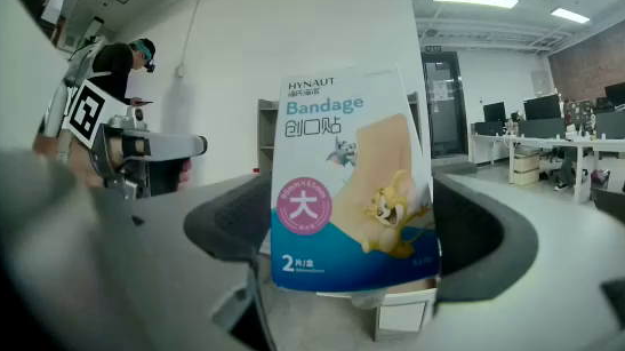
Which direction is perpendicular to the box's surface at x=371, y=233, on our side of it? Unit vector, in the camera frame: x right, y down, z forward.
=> (-0.25, -0.01, -0.97)
